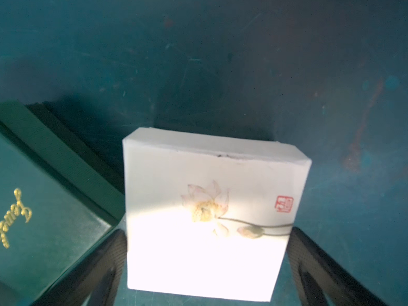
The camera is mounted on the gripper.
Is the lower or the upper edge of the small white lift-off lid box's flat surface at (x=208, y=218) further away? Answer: lower
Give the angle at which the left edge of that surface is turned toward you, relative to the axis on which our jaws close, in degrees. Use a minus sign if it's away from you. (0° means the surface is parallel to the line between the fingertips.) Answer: -1
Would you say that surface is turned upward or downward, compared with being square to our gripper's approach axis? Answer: up
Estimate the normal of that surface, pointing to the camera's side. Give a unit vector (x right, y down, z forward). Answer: x=-0.01, y=0.31, z=-0.95
